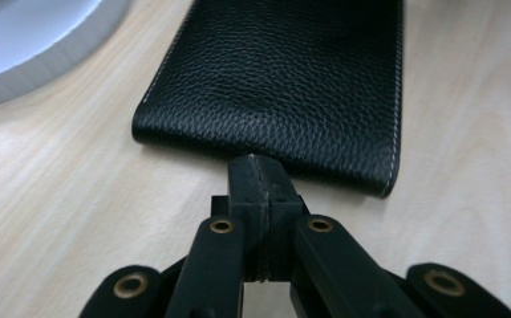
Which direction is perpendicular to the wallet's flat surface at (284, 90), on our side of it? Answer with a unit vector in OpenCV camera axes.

(0.03, -0.43, -0.90)

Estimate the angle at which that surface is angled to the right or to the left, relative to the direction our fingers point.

to the left by 4°

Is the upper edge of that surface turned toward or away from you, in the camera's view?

away from me

